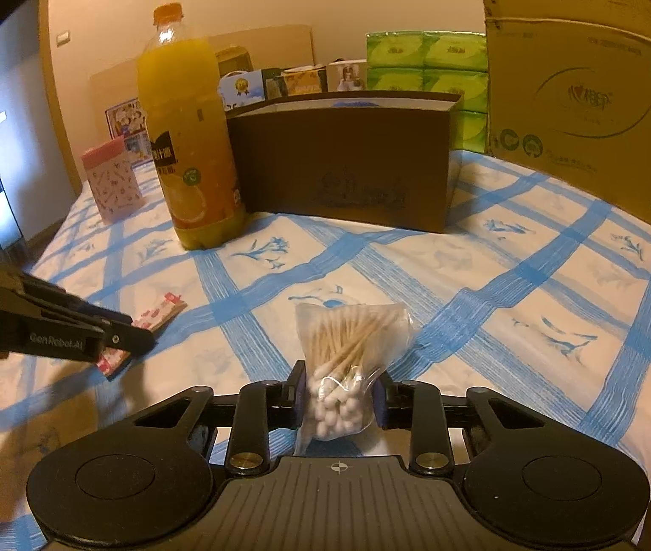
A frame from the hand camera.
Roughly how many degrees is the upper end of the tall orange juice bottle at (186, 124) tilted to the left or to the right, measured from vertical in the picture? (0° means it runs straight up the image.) 11 deg left
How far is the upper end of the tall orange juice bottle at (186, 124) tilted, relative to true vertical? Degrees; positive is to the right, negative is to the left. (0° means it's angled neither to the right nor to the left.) 2
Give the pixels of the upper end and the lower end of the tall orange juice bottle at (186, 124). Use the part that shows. (170, 3) and (216, 246)
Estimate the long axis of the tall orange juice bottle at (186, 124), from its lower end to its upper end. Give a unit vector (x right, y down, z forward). [-0.13, -0.85, -0.51]
